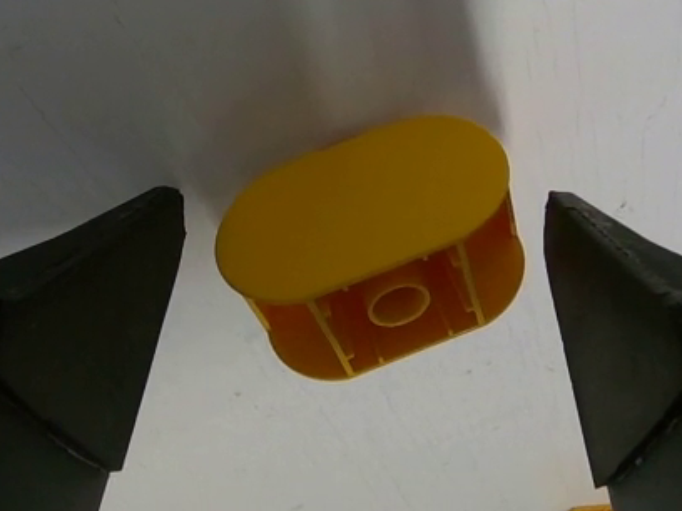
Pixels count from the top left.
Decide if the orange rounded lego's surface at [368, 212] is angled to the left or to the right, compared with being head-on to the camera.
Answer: to the left
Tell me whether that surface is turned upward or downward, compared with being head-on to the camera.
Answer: upward
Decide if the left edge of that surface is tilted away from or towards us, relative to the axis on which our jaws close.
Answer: away from us
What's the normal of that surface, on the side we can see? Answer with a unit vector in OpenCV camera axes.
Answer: [-0.25, -0.63, -0.73]
